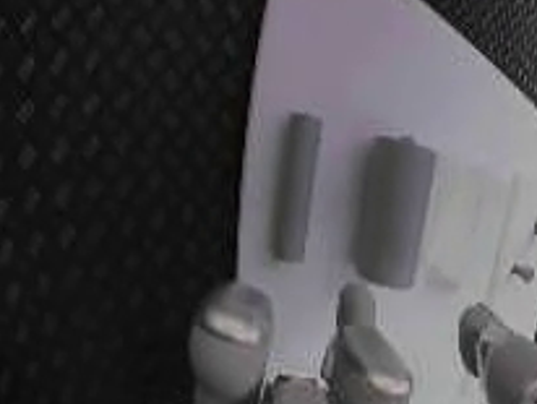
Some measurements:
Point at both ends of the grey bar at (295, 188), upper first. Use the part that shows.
(307, 114) and (286, 261)
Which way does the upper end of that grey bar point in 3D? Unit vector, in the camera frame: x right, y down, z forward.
[0.13, -0.97, -0.20]
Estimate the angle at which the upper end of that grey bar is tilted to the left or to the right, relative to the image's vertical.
8 degrees right
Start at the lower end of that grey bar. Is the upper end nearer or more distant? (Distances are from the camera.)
nearer
